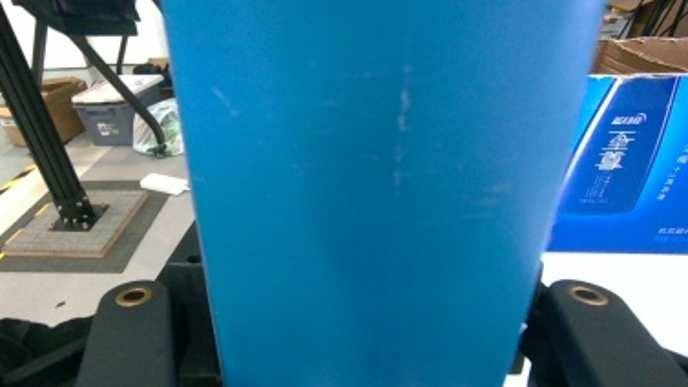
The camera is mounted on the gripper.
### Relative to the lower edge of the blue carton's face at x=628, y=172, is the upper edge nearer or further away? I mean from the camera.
nearer

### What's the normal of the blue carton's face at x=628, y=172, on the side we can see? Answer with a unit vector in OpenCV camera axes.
(-0.02, 0.55, -0.83)

